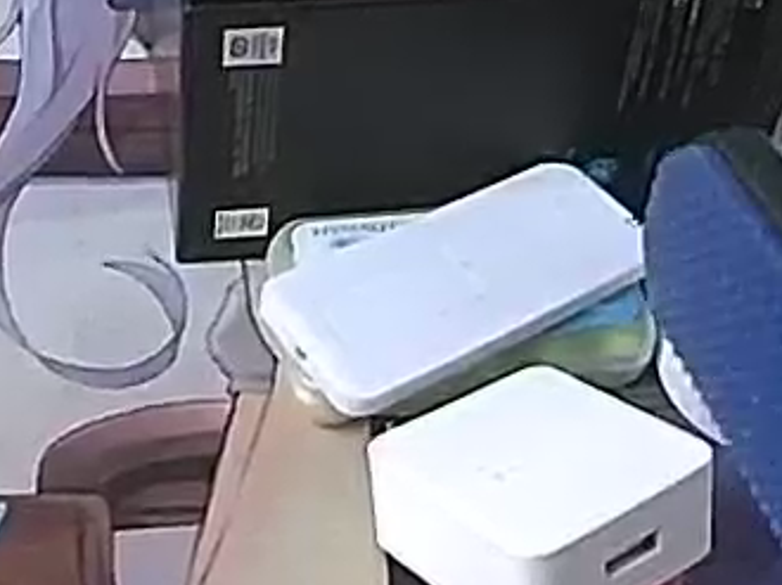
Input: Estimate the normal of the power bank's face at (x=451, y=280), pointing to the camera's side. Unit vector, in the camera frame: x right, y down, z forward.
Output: (0.10, -0.68, -0.73)
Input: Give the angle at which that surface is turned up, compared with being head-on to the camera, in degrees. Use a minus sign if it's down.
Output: 43
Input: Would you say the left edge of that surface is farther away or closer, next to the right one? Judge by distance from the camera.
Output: closer
